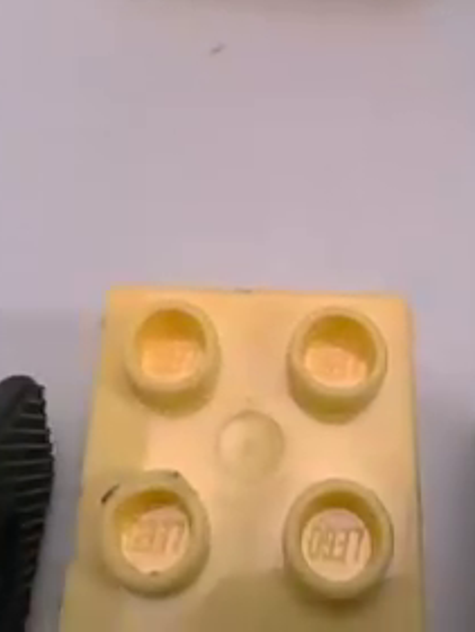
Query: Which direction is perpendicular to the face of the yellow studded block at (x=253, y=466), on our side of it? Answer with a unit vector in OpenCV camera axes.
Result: x=-0.02, y=-0.33, z=-0.94
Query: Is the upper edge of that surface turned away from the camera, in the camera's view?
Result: yes
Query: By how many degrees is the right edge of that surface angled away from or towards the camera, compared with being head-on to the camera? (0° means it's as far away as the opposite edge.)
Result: 0°
